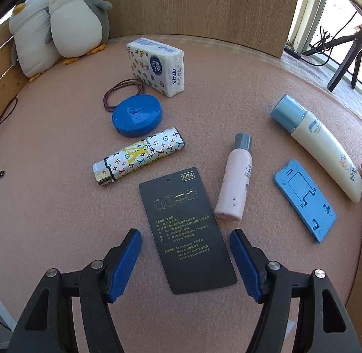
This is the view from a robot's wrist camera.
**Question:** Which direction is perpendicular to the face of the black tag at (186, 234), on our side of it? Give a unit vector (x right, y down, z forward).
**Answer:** [-0.05, -0.36, -0.93]

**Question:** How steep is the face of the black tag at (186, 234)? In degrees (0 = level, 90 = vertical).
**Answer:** 0 degrees

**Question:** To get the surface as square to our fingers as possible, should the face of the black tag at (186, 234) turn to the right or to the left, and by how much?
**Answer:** Turn it to the right by 2 degrees

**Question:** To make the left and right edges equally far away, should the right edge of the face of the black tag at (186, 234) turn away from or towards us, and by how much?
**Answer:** Turn it away from us by 1 degree

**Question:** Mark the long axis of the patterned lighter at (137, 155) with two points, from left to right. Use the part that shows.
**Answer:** (95, 177) and (181, 135)

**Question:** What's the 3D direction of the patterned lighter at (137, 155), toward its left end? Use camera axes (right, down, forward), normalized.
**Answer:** [-0.90, 0.42, -0.11]

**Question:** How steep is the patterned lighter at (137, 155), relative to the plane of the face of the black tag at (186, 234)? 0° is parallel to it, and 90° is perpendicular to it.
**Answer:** 0 degrees

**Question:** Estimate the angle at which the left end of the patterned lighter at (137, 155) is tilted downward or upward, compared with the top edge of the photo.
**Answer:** Downward by 26 degrees

